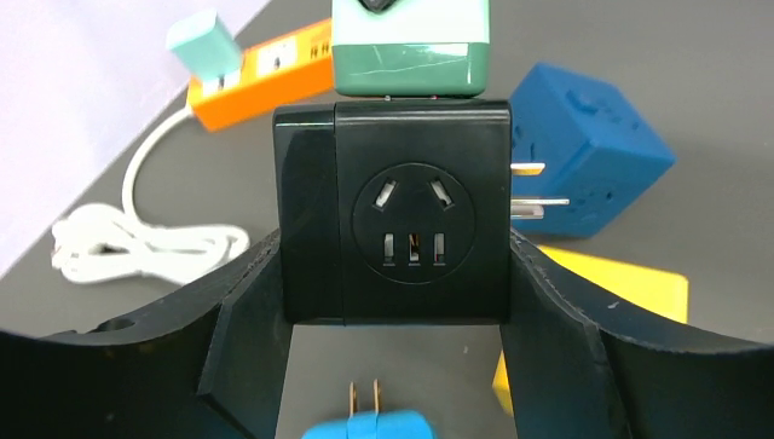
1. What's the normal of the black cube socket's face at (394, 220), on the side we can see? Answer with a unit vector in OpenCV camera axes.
x=-0.05, y=0.21, z=-0.98
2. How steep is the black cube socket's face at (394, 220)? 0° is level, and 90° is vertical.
45°
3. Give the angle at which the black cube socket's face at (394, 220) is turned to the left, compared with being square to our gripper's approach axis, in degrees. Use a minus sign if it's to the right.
1
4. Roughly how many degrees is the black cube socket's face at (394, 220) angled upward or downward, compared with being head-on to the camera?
Down by 12°
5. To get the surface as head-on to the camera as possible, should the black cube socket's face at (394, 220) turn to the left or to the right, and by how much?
Turn it right by 2°
